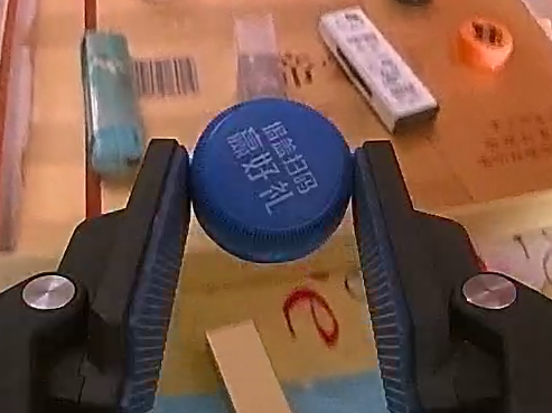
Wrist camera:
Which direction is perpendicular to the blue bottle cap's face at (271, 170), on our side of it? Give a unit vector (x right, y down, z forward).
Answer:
(0.01, -0.29, -0.96)
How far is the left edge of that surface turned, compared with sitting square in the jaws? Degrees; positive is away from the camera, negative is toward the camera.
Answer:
0
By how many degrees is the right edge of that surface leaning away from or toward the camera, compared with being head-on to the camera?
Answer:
1° away.
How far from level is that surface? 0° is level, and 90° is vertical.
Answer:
17°.
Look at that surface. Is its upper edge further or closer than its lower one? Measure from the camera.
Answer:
Further.
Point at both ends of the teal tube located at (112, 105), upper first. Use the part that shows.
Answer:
(107, 30) and (119, 179)
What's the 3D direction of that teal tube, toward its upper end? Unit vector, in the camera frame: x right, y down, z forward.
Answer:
(-0.23, -0.79, 0.57)
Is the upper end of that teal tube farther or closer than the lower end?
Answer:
Farther.
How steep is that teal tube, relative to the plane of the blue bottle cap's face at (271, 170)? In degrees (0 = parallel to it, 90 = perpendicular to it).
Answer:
18°.
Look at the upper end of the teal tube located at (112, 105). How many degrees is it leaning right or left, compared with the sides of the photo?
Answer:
5° left.
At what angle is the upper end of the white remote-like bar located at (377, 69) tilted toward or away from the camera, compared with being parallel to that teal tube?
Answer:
7° toward.
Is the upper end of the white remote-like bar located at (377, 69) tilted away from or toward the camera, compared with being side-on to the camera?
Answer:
Away.
